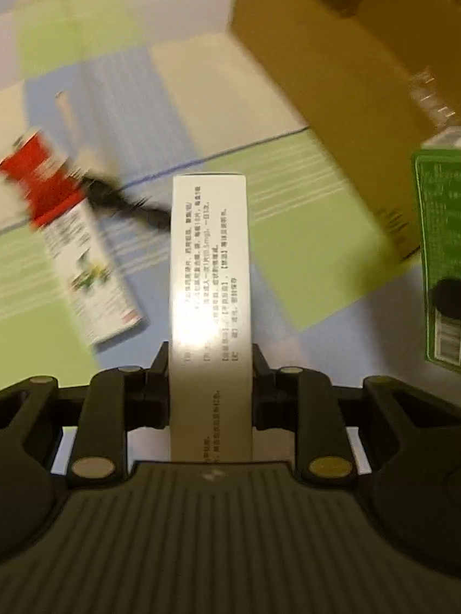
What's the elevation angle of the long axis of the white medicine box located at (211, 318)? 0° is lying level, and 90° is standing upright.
10 degrees.
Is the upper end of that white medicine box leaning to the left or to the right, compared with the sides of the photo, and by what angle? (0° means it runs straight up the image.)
0 degrees.
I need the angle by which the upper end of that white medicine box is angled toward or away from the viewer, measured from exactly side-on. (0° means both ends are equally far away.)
4 degrees away from the viewer.
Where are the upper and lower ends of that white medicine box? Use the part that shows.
(210, 172) and (212, 462)
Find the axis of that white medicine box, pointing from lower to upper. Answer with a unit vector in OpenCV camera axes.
[-0.02, -1.00, 0.09]
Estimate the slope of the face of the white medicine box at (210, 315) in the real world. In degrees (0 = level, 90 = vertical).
13 degrees.
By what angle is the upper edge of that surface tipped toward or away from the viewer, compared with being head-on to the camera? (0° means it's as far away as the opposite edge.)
4 degrees away from the viewer.
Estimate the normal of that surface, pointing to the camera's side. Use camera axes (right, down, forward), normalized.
[0.04, -0.09, -1.00]
